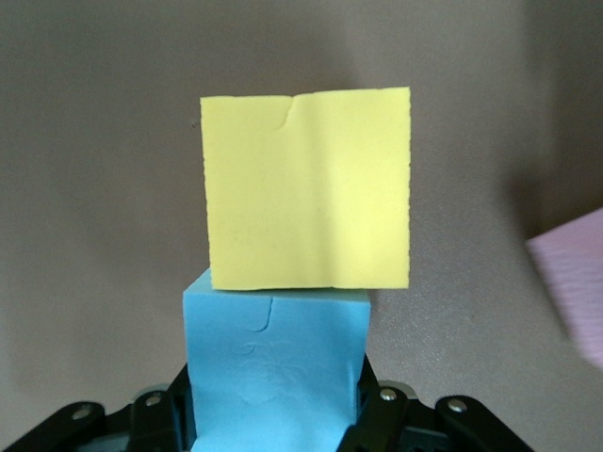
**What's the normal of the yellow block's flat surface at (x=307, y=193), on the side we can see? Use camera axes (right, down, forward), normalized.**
(-0.06, 0.15, -0.99)

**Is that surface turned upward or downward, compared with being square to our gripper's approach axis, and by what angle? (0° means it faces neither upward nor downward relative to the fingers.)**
downward by 2°

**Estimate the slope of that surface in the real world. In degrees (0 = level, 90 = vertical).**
1°

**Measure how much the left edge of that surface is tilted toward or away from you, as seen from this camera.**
away from me by 3°

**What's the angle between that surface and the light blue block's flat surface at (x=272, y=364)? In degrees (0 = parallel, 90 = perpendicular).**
2°

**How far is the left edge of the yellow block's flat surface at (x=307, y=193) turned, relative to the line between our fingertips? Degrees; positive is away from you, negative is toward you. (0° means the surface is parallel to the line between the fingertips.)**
4

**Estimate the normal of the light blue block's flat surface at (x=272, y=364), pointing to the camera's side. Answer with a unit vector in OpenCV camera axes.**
(-0.03, 0.16, -0.99)

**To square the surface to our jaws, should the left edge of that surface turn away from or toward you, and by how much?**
turn it toward me by 2°

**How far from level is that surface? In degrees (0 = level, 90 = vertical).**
2°

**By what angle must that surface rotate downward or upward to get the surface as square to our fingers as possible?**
turn it upward by 3°

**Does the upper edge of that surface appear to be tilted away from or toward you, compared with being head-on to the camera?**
toward me

